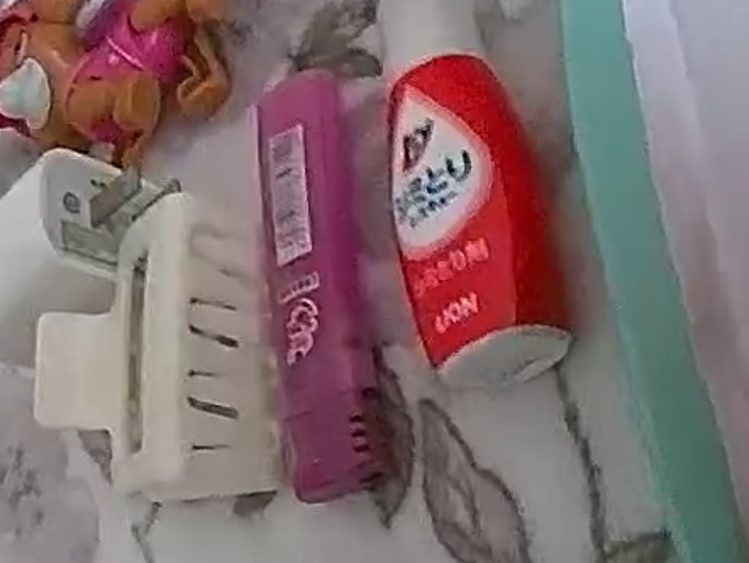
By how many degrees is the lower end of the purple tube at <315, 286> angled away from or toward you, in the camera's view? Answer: Toward by 23°.
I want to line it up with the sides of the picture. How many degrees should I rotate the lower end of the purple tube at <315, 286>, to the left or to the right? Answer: Turn it left by 4°.
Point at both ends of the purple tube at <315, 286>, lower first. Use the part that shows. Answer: <339, 501> and <310, 71>
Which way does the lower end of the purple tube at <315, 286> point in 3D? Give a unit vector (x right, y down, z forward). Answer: (0.10, 0.92, -0.37)
